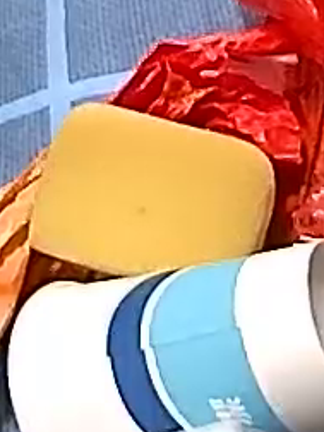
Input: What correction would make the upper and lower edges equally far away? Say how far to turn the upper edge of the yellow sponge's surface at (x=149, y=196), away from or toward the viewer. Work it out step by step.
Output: Normal (right, down, forward): (-0.03, -0.01, -1.00)
Result: turn it 2 degrees toward the viewer
